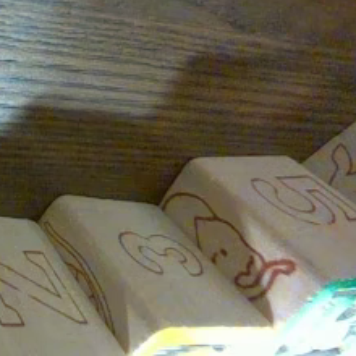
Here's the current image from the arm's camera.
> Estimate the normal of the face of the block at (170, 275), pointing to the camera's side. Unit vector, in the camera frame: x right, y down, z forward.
(0.52, -0.75, -0.41)
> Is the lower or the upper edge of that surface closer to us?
the lower edge
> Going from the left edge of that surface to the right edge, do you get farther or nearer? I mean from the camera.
farther
